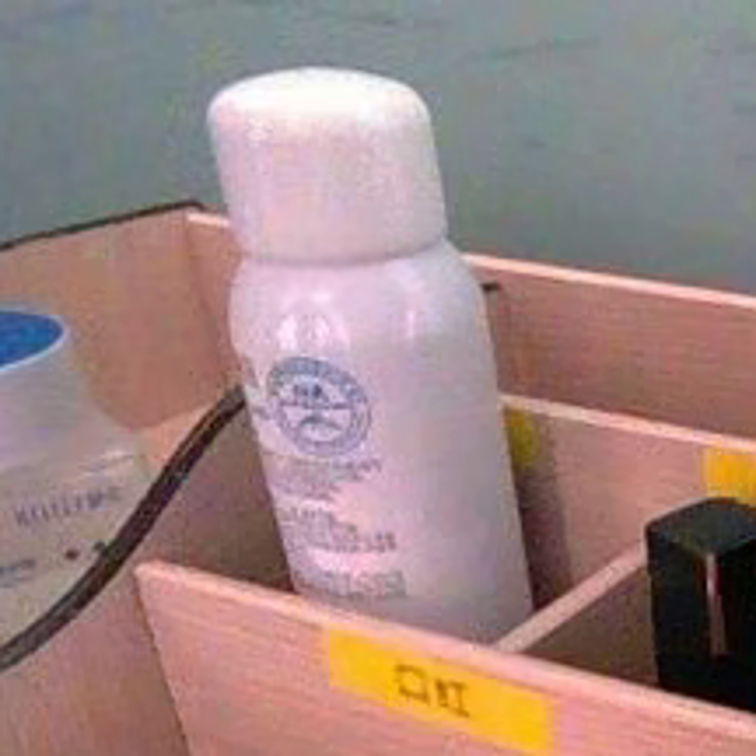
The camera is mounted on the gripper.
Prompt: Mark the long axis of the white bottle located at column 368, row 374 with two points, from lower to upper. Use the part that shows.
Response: column 431, row 652 and column 299, row 70

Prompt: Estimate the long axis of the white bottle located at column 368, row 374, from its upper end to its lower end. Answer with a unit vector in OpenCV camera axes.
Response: [0.17, 0.96, 0.24]

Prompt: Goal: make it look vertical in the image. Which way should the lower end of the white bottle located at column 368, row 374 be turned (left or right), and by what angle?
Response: turn it left by 13 degrees

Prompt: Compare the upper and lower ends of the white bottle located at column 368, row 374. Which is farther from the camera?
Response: lower

